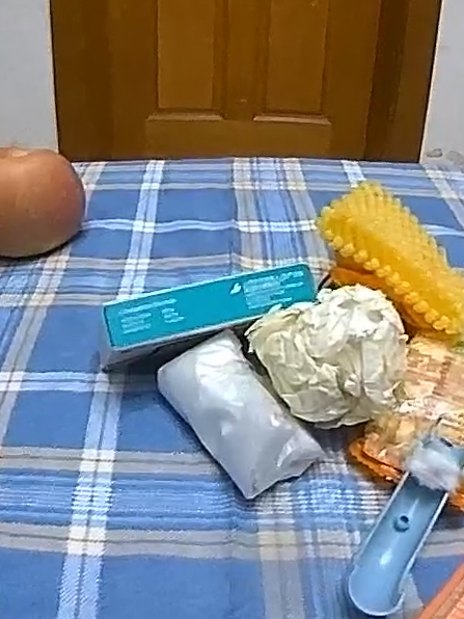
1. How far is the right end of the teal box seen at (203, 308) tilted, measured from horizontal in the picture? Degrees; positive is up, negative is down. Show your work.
Ends: right (313, 278); left (95, 339)
Result: 16
